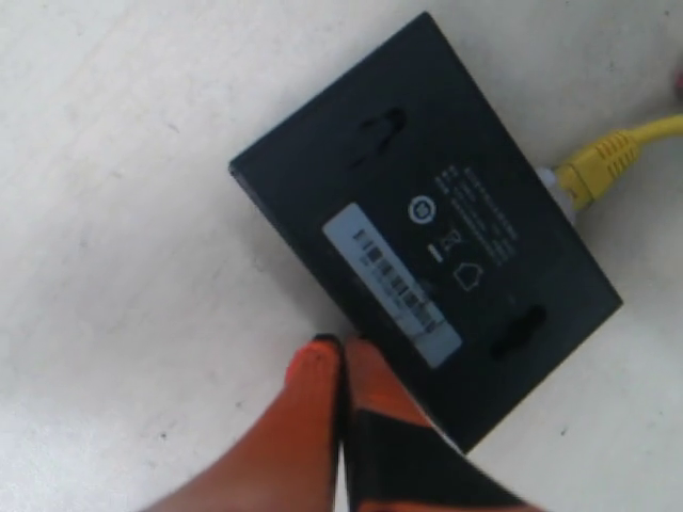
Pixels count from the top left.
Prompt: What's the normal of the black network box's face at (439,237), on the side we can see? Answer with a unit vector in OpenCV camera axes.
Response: [0.21, 0.10, -0.97]

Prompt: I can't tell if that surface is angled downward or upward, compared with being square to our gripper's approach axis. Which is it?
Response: Up

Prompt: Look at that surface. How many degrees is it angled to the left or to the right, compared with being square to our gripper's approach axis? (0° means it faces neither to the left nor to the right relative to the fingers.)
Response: 12° right

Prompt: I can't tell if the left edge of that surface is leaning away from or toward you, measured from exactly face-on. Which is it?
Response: Toward

